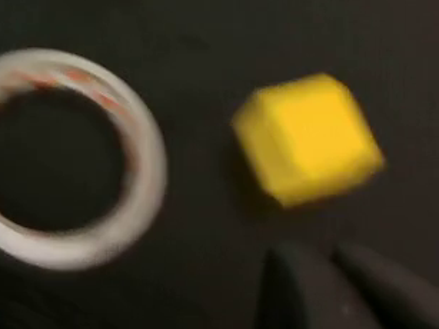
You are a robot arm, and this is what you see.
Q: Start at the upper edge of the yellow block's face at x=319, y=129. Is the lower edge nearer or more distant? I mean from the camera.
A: Nearer
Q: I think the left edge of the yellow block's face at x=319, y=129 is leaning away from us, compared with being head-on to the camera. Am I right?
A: No
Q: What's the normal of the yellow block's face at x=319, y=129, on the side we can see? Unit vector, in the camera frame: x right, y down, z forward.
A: x=0.29, y=-0.32, z=-0.90
